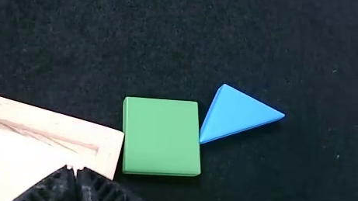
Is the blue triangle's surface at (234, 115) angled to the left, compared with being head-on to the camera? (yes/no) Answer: No.
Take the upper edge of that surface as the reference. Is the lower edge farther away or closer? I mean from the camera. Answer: Closer.
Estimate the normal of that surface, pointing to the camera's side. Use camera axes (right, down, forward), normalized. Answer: (0.30, -0.32, -0.90)
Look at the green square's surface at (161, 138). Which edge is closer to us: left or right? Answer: Left.
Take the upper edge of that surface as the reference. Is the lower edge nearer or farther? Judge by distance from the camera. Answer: Nearer.
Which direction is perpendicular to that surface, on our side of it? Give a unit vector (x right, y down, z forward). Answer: (0.30, -0.33, -0.89)
